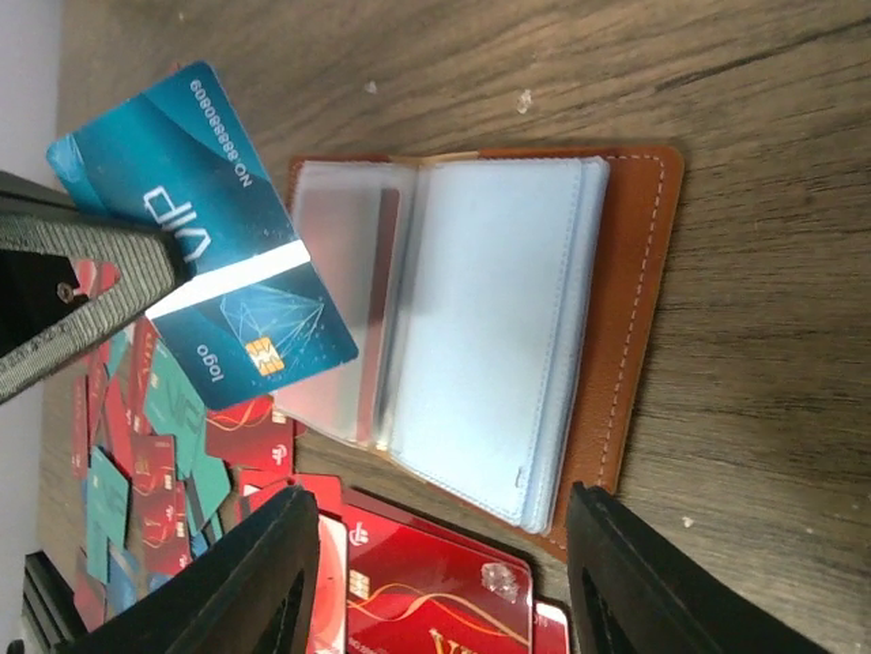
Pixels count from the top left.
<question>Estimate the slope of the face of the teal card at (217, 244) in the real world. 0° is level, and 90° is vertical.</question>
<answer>44 degrees</answer>
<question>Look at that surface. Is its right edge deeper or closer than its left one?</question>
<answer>closer</answer>
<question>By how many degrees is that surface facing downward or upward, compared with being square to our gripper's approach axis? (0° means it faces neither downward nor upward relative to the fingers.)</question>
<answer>6 degrees upward</answer>
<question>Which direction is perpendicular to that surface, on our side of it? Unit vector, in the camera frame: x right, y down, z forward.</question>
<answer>(-0.08, 0.33, -0.94)</answer>
